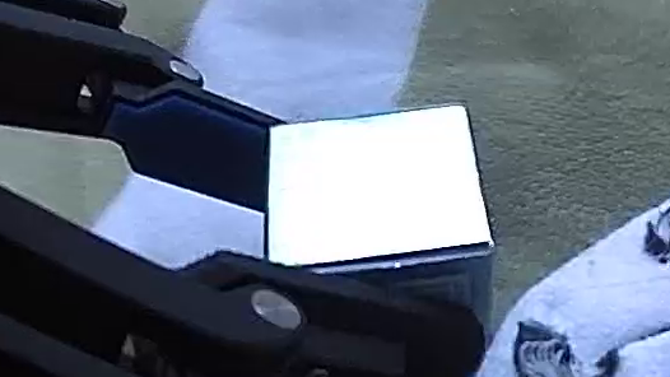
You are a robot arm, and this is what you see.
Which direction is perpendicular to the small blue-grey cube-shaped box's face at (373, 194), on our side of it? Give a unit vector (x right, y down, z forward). [-0.19, -0.60, -0.78]
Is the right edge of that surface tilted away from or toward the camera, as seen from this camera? toward the camera
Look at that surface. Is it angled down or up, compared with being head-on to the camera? up
